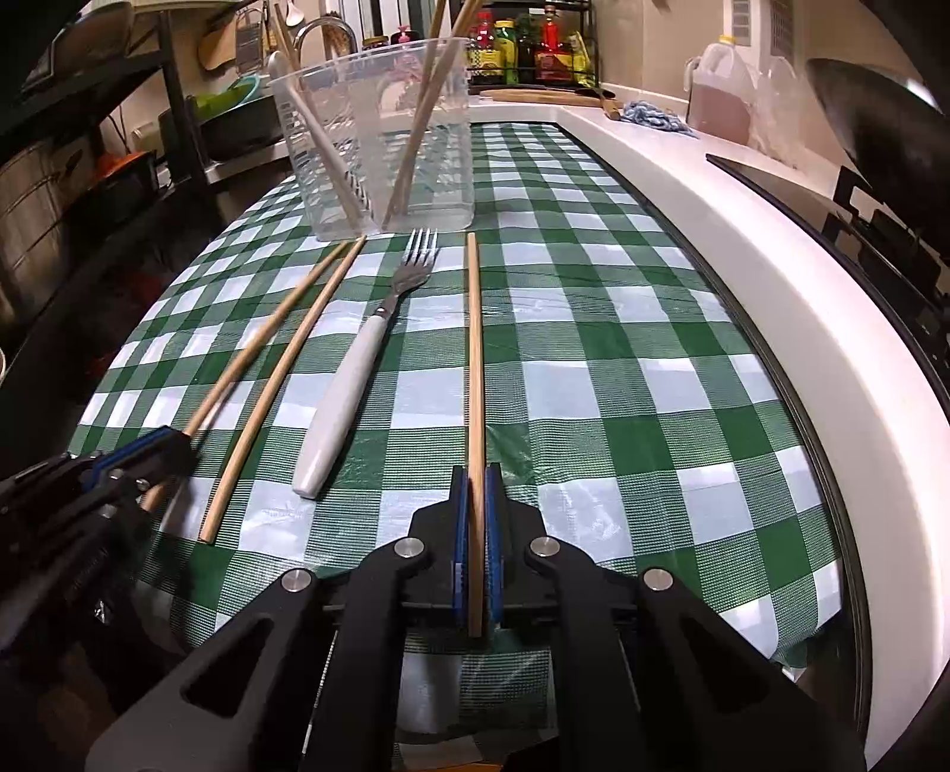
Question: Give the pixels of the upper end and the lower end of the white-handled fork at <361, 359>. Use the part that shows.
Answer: <435, 230> and <298, 494>

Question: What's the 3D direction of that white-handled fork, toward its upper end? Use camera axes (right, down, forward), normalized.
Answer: x=0.15, y=-0.72, z=0.68

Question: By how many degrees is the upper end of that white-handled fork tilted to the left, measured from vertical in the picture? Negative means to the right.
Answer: -27

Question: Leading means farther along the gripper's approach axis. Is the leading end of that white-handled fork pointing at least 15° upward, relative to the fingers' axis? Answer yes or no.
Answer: yes

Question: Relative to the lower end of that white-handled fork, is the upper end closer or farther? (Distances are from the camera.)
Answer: farther

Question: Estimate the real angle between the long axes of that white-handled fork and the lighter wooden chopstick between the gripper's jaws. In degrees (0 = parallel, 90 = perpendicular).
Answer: 9°

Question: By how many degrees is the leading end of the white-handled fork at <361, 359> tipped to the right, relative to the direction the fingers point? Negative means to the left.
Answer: 10

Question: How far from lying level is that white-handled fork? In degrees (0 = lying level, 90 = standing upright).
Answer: 3°

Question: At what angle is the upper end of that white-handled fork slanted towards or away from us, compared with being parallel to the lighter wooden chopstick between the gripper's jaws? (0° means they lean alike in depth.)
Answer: towards by 3°

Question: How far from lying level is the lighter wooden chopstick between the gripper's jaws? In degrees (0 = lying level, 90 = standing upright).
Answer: 2°

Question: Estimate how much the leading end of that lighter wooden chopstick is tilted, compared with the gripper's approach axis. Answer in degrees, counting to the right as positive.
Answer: 0

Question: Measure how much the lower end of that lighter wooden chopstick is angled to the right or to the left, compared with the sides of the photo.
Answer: right by 1°

